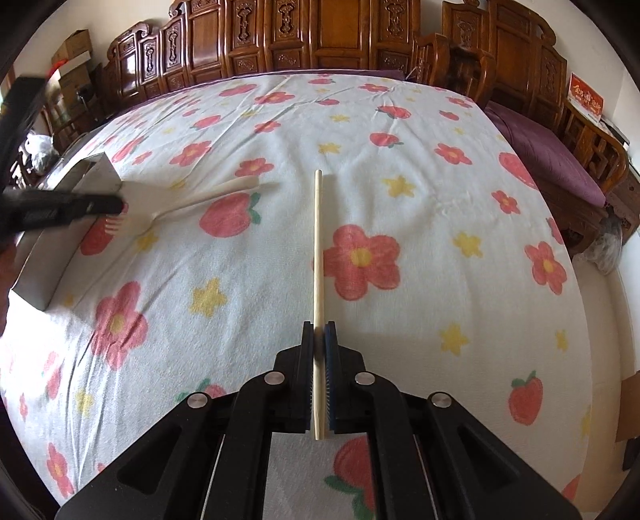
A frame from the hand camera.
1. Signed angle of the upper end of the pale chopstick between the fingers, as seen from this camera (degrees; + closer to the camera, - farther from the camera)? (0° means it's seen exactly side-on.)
-34
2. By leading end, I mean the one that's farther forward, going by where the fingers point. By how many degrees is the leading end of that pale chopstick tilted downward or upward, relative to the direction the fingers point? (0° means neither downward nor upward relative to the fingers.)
43° up.
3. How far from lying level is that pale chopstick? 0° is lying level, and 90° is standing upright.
1°.
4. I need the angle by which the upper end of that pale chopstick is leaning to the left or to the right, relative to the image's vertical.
1° left.
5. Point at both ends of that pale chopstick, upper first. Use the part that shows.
[317, 170] and [320, 439]
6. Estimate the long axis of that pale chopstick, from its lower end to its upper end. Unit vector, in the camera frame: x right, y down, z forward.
[-0.01, -0.82, 0.57]
